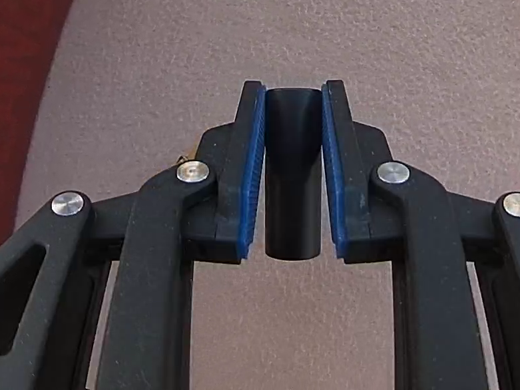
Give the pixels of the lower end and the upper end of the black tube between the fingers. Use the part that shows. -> <294, 260> and <294, 88>
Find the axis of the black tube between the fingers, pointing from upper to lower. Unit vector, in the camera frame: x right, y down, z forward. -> (0.00, 0.97, 0.23)
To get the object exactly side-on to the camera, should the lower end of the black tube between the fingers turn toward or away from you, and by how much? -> Turn it 11 degrees toward me
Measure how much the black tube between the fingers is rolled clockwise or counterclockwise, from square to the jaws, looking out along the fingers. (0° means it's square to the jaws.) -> 0 degrees
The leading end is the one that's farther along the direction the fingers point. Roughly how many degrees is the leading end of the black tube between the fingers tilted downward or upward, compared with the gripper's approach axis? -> 59 degrees up
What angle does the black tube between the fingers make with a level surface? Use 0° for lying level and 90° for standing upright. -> 12 degrees
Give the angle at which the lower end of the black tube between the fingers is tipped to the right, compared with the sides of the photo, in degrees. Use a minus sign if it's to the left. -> 0
